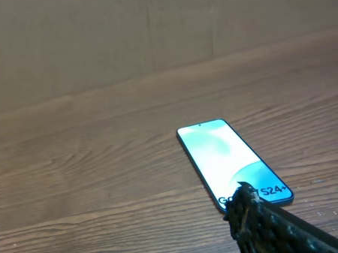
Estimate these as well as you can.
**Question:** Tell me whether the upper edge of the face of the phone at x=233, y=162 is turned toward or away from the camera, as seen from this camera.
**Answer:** Away from the camera

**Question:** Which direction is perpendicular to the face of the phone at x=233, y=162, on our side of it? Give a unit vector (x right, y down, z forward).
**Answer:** [-0.11, -0.80, -0.59]

